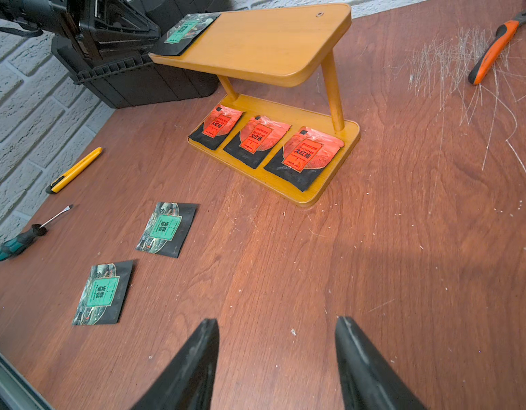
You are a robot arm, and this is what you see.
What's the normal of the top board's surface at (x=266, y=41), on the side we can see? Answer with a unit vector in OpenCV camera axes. x=-0.39, y=-0.48, z=-0.79
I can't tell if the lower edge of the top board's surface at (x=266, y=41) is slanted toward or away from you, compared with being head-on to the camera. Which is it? toward
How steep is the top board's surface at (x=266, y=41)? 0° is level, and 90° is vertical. 1°
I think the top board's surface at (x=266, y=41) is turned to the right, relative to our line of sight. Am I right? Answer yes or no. no
